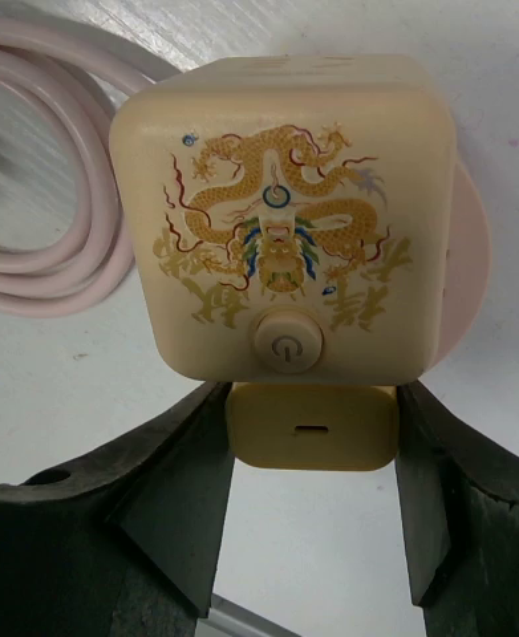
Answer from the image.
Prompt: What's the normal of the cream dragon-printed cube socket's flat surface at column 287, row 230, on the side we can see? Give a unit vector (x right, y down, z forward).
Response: x=-0.20, y=0.49, z=-0.85

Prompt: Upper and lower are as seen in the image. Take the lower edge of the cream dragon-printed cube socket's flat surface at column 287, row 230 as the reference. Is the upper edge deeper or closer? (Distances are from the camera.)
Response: Closer.

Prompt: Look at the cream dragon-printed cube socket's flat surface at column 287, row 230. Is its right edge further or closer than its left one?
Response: Closer.

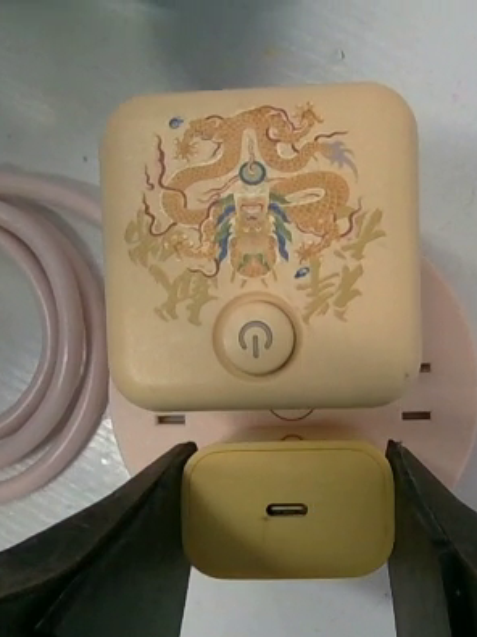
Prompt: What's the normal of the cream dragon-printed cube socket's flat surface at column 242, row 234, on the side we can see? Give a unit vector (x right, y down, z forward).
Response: x=-0.18, y=-0.08, z=-0.98

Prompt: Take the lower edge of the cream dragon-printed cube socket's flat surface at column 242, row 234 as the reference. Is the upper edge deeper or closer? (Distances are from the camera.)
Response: Deeper.

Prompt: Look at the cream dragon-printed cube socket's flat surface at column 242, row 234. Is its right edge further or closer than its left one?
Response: Closer.

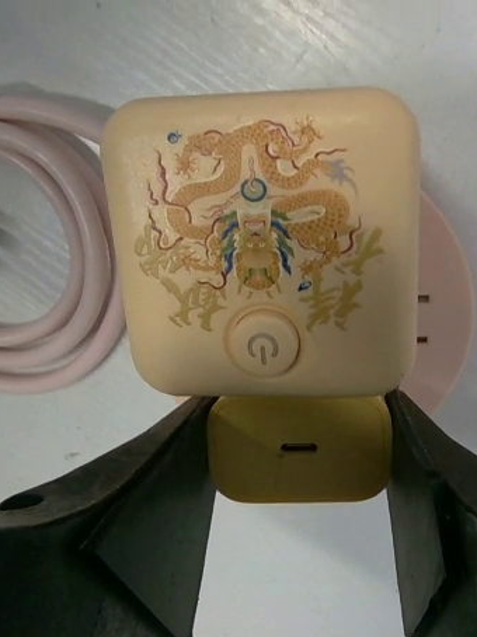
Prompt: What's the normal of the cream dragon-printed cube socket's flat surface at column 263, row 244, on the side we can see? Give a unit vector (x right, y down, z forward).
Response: x=-0.16, y=0.31, z=-0.94

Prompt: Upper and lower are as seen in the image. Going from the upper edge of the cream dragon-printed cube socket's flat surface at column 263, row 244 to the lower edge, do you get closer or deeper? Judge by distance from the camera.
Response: Deeper.

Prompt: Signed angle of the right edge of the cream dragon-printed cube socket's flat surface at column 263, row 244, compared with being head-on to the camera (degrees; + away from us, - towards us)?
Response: -7

